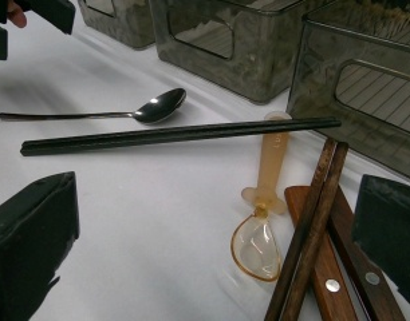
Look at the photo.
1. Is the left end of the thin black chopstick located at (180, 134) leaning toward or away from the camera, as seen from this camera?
away
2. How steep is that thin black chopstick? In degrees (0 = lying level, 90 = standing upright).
4 degrees
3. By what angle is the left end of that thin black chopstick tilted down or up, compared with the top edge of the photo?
down by 5 degrees
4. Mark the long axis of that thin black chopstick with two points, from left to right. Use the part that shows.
(21, 148) and (339, 120)
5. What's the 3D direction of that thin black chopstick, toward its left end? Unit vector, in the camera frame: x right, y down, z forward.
[-0.99, 0.07, 0.11]
